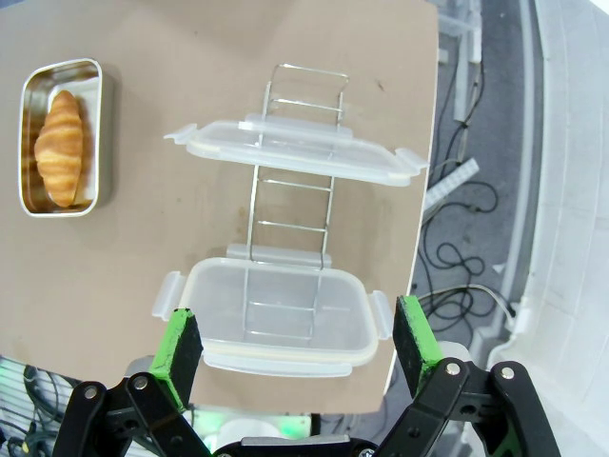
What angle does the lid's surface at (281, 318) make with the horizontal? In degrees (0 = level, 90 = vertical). 75°.
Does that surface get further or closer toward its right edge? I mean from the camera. Further.
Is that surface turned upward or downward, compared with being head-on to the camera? Up.
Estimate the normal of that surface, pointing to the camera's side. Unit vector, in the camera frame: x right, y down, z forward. (0.18, -0.90, -0.40)
